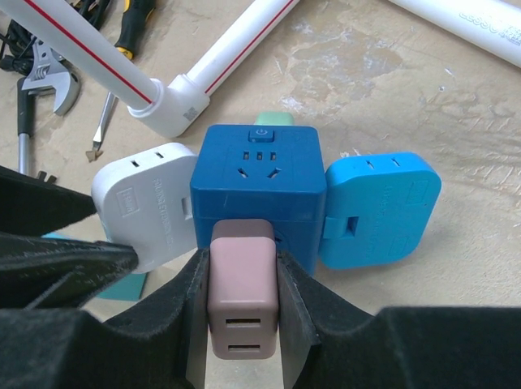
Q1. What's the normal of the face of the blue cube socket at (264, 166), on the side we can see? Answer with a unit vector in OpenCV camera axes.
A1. [0.01, -0.77, -0.64]

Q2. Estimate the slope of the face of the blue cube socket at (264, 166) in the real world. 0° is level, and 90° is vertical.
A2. 37 deg

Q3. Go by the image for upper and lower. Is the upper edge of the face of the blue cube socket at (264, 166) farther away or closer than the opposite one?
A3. farther away

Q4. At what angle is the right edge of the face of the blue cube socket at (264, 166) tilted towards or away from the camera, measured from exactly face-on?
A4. away by 2 deg

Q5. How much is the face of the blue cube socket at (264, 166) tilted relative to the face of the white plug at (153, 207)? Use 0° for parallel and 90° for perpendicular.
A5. 85 deg

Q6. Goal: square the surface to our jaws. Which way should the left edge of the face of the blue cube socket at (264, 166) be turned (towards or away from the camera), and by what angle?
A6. turn it towards the camera by 1 deg

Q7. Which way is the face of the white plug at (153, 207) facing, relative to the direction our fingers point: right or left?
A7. right

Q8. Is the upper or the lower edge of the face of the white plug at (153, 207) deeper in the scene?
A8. lower

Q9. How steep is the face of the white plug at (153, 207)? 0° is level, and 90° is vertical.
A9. 76 deg

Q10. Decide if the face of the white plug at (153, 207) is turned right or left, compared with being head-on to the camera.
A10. right

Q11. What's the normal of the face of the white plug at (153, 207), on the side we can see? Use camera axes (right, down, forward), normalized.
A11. [0.60, 0.45, -0.66]

